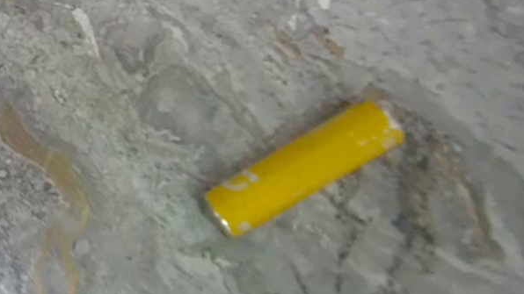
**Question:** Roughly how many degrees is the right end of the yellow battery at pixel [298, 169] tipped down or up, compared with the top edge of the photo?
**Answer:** 31° up.

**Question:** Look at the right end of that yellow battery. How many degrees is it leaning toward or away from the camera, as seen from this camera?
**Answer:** 14° away.

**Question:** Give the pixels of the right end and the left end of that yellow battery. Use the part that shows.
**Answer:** [391, 115] and [215, 218]

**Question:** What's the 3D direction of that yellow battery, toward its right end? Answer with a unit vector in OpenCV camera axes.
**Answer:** x=0.79, y=-0.57, z=0.23

